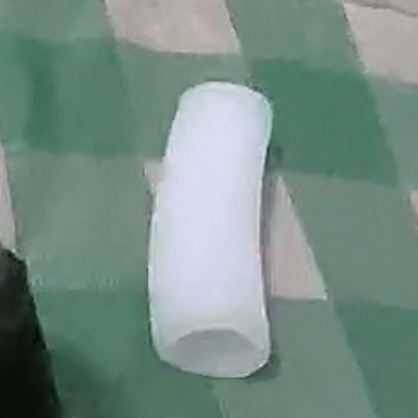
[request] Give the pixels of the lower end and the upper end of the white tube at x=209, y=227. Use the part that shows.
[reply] x=204, y=376 and x=210, y=80
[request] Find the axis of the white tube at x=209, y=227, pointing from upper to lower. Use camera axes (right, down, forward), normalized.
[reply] [-0.04, 0.75, -0.66]
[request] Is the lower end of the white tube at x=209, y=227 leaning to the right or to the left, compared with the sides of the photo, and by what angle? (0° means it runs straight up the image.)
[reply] 1° left
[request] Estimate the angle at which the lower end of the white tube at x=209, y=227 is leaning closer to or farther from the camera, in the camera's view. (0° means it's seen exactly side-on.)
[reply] 42° closer
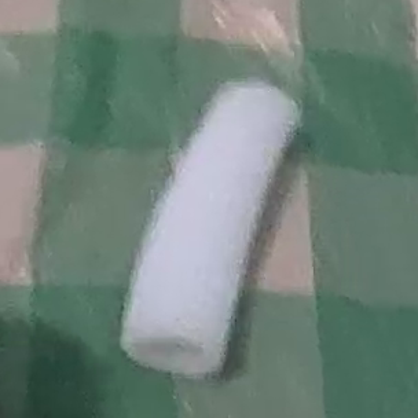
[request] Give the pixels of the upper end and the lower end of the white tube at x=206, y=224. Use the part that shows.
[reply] x=261, y=81 and x=154, y=369
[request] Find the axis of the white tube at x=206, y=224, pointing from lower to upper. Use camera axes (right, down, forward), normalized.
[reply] [0.29, -0.81, 0.51]
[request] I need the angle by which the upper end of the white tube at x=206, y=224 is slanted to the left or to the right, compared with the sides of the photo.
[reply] 20° right
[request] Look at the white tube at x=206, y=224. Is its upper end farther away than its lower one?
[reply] Yes
